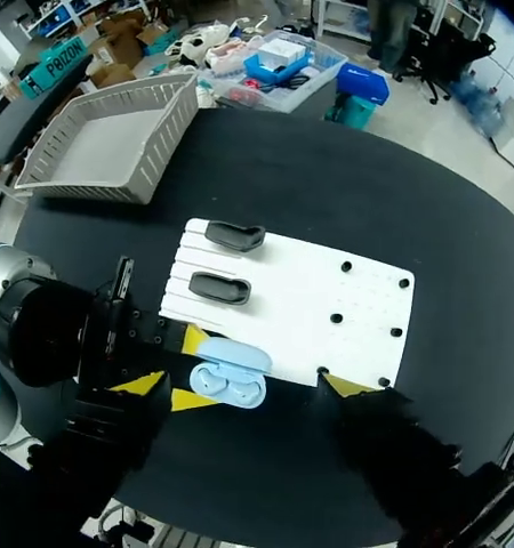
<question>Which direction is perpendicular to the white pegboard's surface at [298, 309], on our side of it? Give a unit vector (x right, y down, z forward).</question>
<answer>(-0.06, -0.21, -0.98)</answer>
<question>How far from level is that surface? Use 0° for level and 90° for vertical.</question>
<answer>0 deg</answer>
